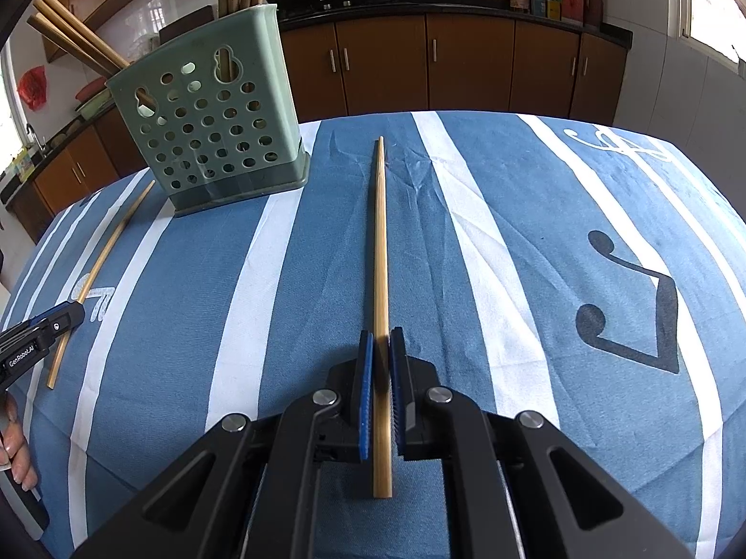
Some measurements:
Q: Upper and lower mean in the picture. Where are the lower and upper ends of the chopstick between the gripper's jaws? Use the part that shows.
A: (382, 498) and (380, 136)
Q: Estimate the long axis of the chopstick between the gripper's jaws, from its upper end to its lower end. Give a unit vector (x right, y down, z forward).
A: x=-0.01, y=0.80, z=-0.60
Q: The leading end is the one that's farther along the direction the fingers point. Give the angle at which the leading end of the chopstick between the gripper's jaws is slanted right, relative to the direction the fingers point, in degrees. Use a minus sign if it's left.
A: 0
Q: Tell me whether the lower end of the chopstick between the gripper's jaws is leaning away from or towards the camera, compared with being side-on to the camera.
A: towards
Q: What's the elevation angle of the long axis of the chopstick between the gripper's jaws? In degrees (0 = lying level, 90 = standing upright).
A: 1 degree
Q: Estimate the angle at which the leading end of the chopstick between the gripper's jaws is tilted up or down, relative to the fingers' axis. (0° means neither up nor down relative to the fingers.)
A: up by 36 degrees
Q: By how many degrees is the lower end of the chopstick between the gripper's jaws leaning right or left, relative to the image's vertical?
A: 0 degrees
